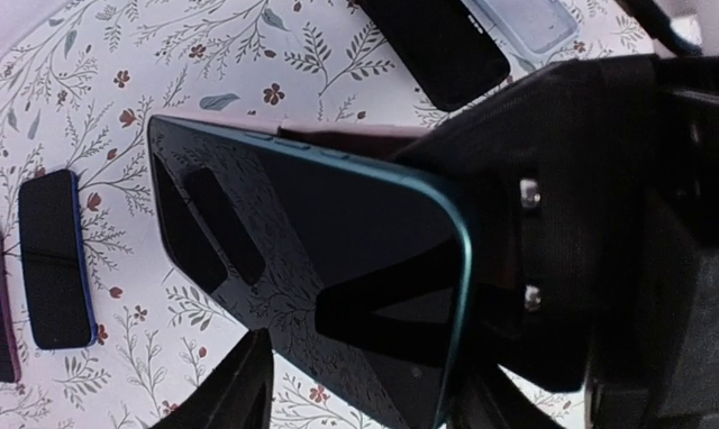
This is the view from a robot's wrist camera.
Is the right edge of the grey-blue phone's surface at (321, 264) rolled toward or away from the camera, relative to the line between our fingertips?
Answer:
Toward
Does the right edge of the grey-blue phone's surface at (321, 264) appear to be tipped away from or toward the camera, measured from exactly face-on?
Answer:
Toward
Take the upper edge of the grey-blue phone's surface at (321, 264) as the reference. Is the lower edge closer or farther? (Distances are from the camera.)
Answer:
Farther
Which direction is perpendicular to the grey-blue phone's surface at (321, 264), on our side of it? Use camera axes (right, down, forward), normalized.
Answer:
[-0.63, 0.31, -0.72]
